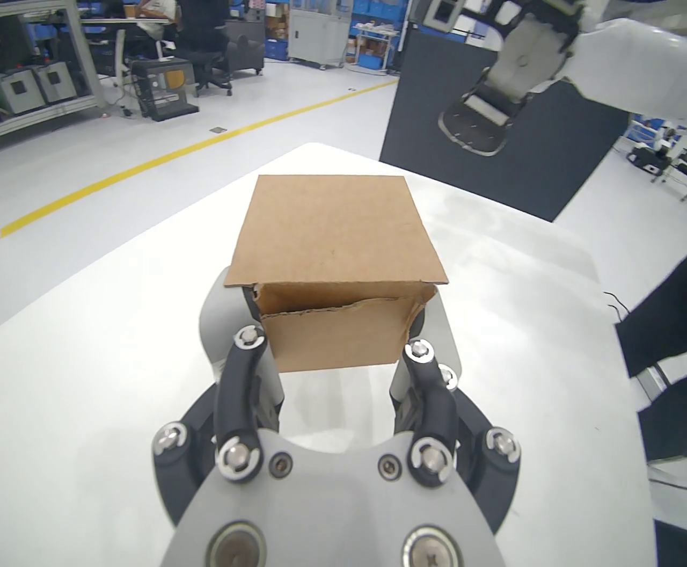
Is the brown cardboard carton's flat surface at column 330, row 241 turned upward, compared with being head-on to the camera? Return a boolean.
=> true
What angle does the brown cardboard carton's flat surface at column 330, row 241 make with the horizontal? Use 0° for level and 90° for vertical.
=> 7°
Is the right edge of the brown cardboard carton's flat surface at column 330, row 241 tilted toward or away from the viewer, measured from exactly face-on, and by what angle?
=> away by 2°
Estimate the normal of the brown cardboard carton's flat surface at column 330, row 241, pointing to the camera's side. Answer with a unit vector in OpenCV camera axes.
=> x=0.06, y=-0.63, z=-0.78
